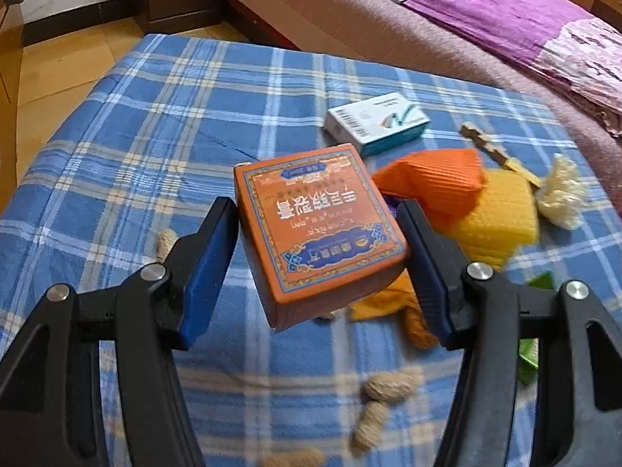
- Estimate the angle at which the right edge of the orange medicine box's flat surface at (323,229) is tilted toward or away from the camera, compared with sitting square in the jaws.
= Away from the camera by 7°
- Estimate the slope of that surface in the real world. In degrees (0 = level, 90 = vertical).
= 12°
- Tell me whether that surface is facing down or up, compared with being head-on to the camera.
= Up
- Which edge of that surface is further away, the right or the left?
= The right edge
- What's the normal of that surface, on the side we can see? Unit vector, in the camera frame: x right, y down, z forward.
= [0.11, -0.35, -0.93]
